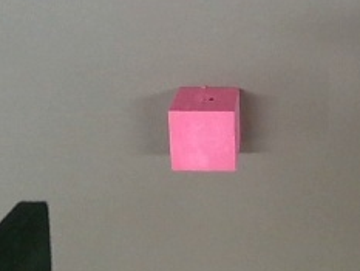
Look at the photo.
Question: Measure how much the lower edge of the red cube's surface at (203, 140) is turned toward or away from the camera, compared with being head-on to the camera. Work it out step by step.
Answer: Normal (right, down, forward): x=-0.16, y=0.39, z=-0.91
Result: 24 degrees away

